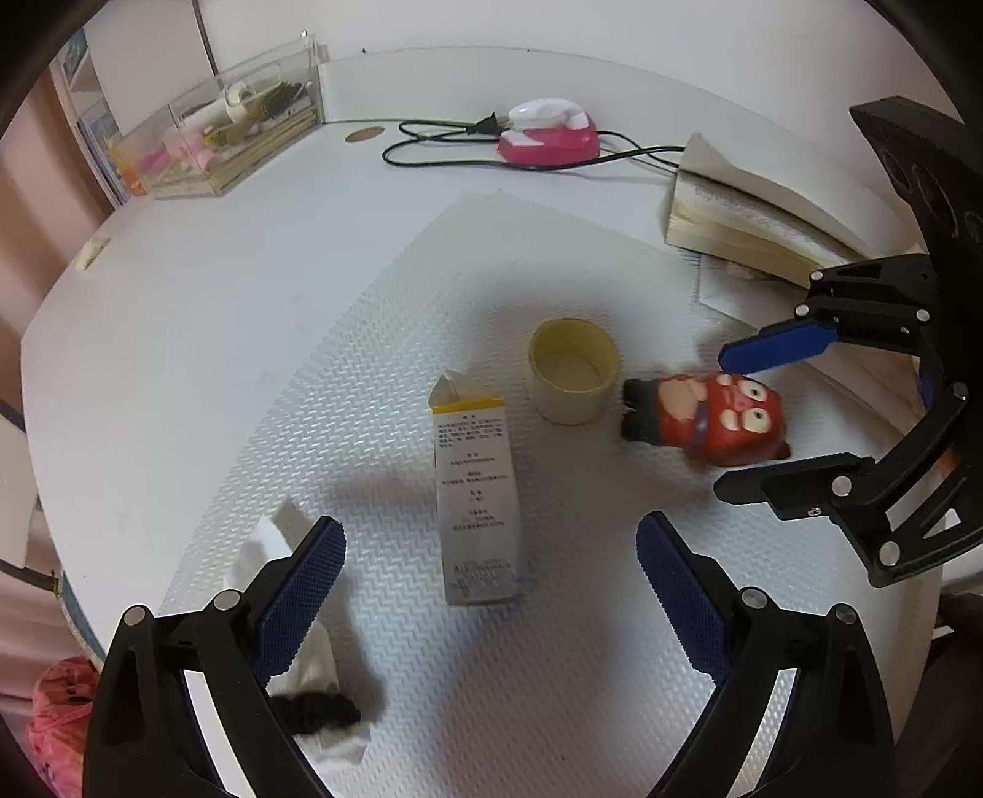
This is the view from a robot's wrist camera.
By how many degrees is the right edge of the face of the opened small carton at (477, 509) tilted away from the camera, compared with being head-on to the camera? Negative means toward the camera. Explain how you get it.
Normal (right, down, forward): x=-0.01, y=-0.47, z=-0.88
Result: -3
